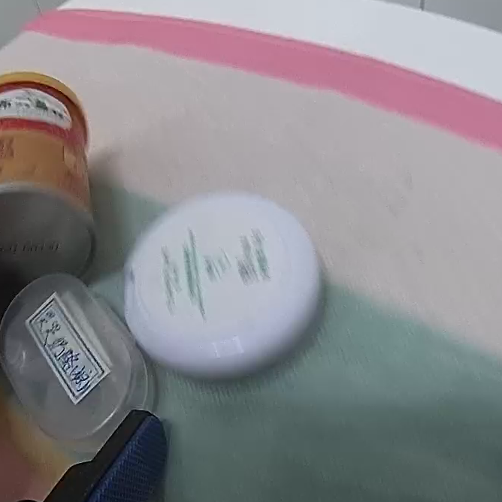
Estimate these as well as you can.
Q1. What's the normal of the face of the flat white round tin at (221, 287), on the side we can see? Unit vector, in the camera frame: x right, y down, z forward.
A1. (-0.16, -0.53, -0.84)

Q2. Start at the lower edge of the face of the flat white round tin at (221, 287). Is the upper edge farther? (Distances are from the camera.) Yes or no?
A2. yes

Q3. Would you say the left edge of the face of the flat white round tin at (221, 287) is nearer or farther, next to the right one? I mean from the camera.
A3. farther

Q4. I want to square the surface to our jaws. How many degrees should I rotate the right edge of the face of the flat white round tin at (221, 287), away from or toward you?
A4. turn it toward me by 1°

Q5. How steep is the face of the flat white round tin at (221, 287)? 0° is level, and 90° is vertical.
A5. 2°

